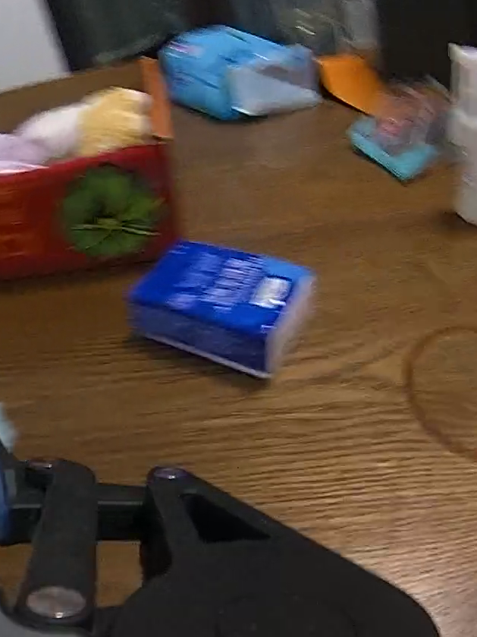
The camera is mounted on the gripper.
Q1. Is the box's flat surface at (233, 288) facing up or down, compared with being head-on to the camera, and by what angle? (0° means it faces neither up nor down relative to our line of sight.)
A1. up by 53°

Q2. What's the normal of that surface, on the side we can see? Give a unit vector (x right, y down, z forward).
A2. (-0.05, -0.77, -0.64)

